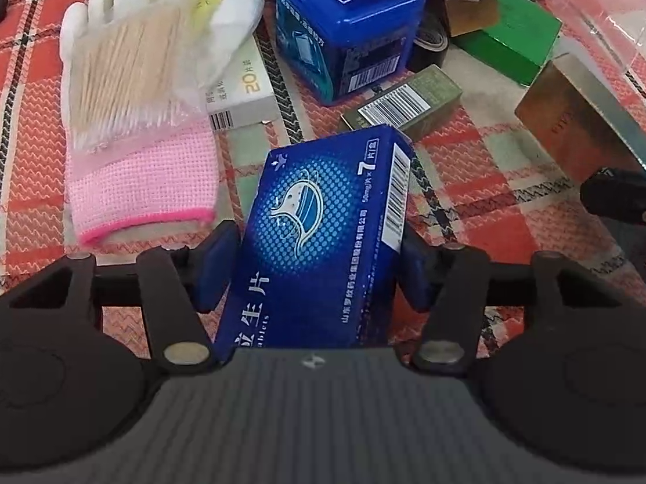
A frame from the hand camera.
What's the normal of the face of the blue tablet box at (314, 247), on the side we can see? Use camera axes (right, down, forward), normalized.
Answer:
x=-0.41, y=-0.34, z=-0.84
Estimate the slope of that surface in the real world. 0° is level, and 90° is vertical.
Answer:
30°
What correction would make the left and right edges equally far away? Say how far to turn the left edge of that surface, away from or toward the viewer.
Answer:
turn it 27° toward the viewer
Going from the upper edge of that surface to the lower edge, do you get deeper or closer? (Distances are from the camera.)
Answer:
closer
